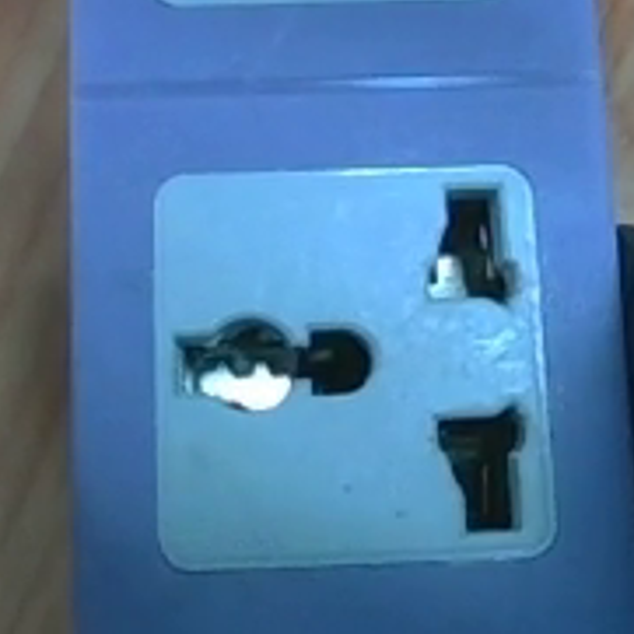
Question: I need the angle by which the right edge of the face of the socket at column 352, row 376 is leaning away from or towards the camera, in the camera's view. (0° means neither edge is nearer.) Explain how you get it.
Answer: Normal (right, down, forward): x=0.06, y=-0.09, z=-0.99
Result: 5° away

